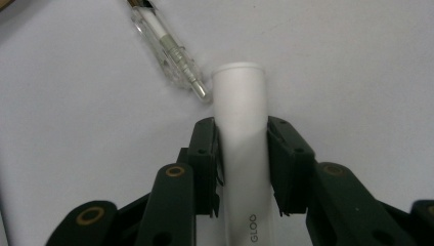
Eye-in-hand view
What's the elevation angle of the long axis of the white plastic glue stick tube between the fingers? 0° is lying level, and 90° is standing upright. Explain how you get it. Ends: upper (236, 63); lower (249, 245)
Axis, lower to upper (right, down, forward): x=-0.06, y=-0.99, z=0.08
Up: x=-0.02, y=-0.13, z=-0.99
Result: 3 degrees.
